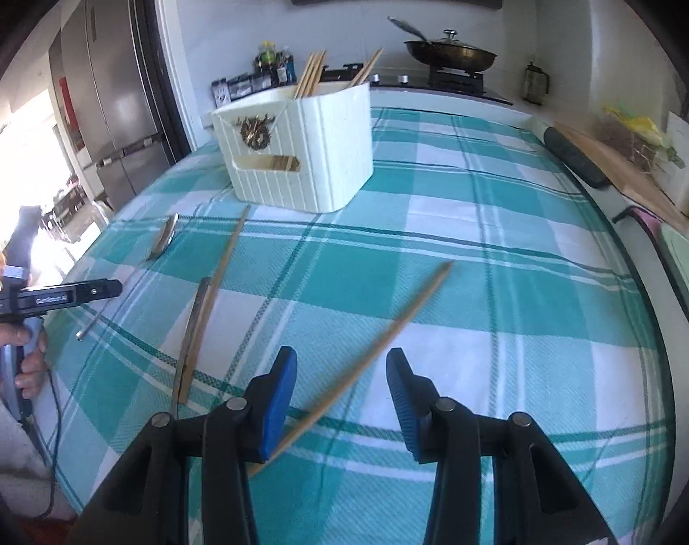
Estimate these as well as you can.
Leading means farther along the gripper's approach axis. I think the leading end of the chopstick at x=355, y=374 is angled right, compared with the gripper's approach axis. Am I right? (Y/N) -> Y
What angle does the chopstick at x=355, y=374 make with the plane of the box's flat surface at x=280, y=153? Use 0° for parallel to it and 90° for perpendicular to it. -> 73°
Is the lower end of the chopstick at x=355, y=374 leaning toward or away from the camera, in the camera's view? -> toward
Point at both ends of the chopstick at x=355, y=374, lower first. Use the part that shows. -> x=248, y=475 and x=451, y=260
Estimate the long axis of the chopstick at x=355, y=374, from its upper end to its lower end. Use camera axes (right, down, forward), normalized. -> (-0.67, 0.57, -0.48)
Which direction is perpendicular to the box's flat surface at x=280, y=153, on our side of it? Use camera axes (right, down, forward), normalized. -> (-0.42, 0.69, -0.59)
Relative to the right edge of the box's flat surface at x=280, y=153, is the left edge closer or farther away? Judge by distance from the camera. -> farther away
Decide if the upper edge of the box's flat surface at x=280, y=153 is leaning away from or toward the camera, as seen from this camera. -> toward
